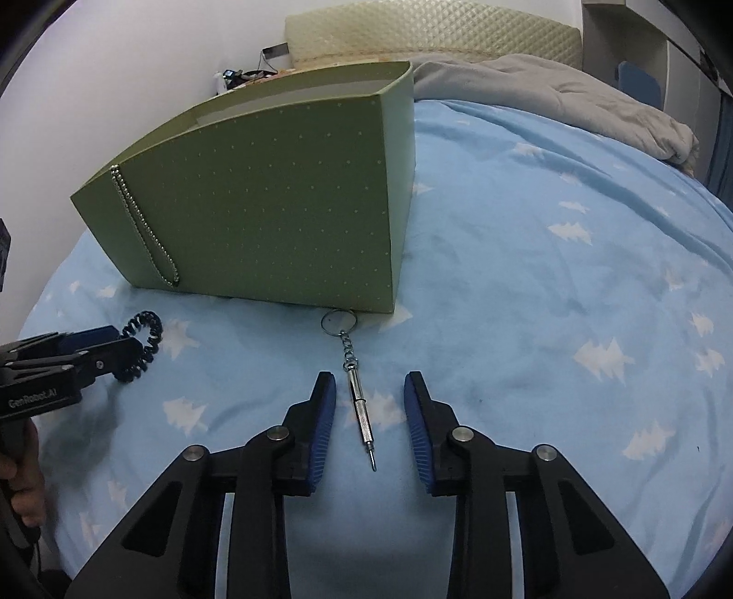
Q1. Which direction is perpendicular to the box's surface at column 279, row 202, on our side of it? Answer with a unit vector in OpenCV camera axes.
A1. (-0.22, 0.75, -0.62)

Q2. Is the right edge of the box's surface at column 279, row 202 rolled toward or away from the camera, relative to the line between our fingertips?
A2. Toward.

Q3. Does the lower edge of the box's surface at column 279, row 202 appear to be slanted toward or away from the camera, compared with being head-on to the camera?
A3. Away.

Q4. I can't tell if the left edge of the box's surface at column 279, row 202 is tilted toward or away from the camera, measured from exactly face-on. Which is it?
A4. Away.

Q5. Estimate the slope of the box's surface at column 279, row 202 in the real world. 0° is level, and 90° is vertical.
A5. 90°.

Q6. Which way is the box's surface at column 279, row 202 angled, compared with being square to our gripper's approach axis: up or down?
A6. Down.

